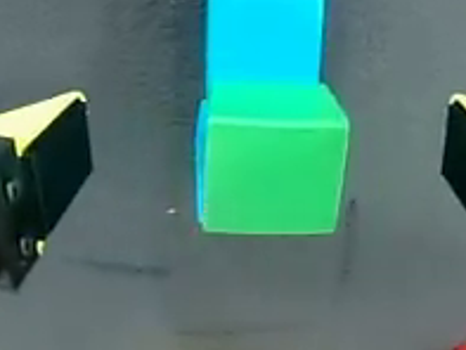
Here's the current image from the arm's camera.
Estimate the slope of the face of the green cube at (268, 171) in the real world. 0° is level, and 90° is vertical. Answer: 1°.
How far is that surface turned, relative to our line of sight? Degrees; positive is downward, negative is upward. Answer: 27
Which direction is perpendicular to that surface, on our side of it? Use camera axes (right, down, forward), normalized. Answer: [0.00, 0.46, -0.89]
